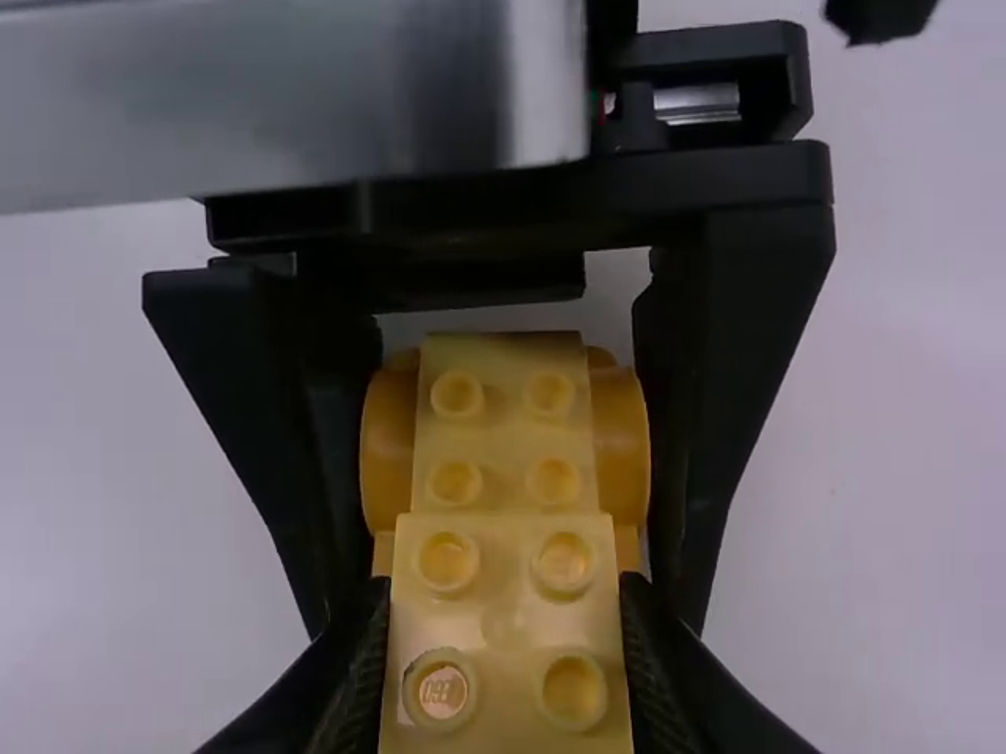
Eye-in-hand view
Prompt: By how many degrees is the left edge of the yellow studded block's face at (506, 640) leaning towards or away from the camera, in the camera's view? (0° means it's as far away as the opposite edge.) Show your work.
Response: Normal (right, down, forward): x=0.01, y=-0.46, z=-0.89
Result: 1° towards.

